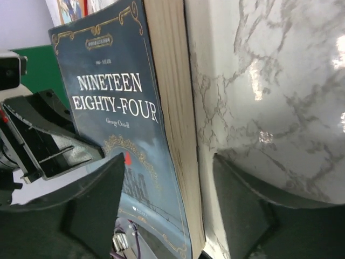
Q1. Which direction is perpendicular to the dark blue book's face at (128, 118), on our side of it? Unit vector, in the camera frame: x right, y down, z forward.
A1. x=-0.64, y=0.36, z=-0.68

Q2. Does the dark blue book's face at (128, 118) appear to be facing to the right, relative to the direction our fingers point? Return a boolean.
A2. false

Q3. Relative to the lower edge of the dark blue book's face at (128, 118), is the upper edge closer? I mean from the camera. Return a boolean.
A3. true

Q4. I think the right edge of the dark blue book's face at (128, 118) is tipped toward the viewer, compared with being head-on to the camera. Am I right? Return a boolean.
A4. true

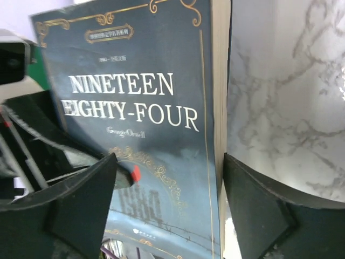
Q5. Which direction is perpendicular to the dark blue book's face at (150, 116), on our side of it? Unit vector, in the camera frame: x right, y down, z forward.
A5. x=-0.46, y=0.35, z=-0.81

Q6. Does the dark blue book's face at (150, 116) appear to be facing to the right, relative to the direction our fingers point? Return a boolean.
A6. false

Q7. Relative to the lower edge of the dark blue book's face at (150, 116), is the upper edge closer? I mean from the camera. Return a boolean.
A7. true

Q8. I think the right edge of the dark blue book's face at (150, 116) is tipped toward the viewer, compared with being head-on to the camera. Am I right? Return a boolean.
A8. true

